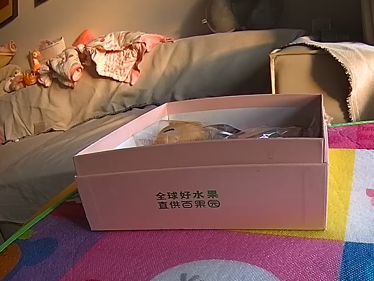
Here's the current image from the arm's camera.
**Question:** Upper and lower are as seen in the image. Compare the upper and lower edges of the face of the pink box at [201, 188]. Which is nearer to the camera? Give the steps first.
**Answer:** Normal (right, down, forward): x=-0.35, y=0.24, z=-0.91
Result: The upper edge

